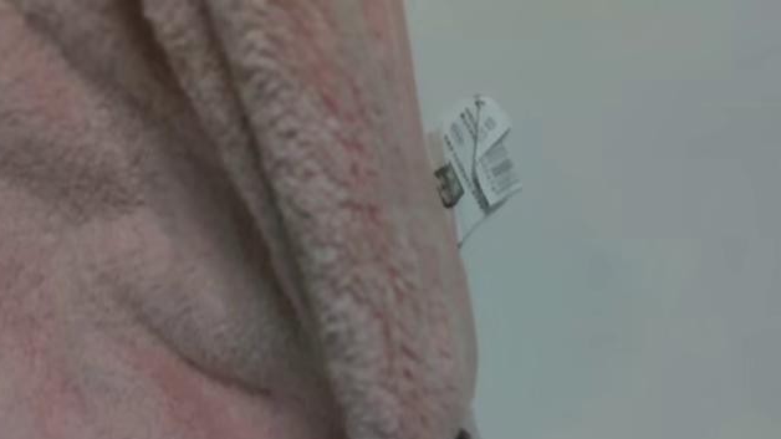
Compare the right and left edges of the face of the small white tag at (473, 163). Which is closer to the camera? The left edge.
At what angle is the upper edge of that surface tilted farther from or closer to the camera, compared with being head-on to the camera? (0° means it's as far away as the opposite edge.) Closer to the camera by 2 degrees.
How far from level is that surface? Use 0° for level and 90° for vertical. 1 degree.
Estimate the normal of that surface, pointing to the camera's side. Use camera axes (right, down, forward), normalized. x=0.27, y=0.09, z=-0.96
